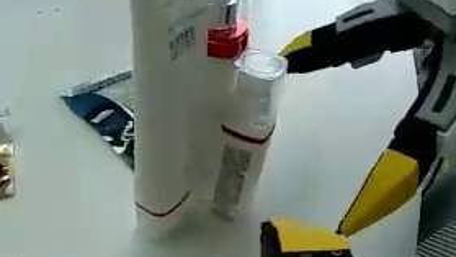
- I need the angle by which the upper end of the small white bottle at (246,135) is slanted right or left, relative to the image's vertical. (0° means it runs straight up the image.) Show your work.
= Ends: upper (262,51); lower (224,218)
Result: Right by 13°.
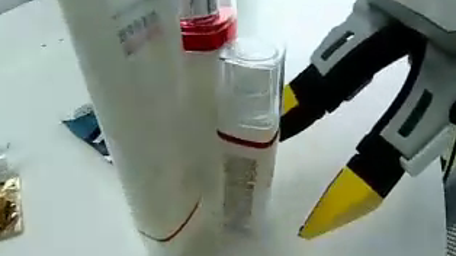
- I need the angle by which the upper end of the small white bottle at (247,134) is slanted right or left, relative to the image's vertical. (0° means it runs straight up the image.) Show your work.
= Ends: upper (250,38); lower (240,229)
Result: Right by 3°.
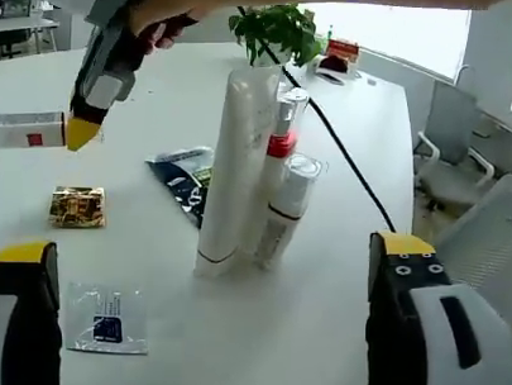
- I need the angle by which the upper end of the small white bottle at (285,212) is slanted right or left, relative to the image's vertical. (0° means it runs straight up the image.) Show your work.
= Ends: upper (308,156); lower (260,266)
Result: Right by 24°.
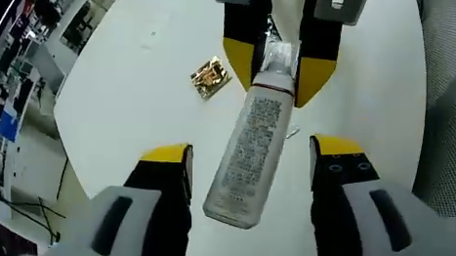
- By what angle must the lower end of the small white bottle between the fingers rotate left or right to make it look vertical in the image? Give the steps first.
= Ends: lower (226,223); upper (286,40)
Result: Turn it right by 18°.
